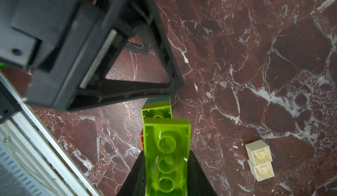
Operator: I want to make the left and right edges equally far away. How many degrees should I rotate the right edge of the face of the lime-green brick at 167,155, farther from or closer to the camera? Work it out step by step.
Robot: Normal (right, down, forward): x=-0.02, y=0.13, z=-0.99
Result: Turn it 2 degrees farther from the camera
